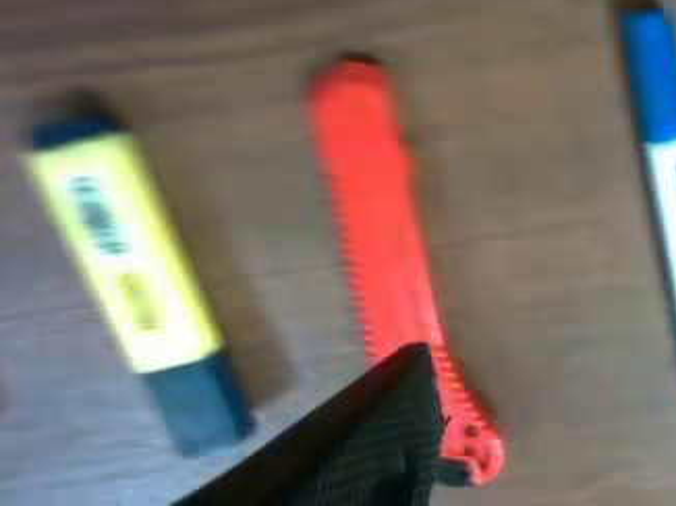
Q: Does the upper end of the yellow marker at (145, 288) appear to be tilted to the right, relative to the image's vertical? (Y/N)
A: N
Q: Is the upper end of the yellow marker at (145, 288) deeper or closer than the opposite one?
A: closer
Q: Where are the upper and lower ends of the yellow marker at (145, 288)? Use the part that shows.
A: (61, 121) and (225, 447)
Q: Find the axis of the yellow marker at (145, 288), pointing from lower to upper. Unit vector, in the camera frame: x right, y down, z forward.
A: [-0.37, -0.89, -0.26]
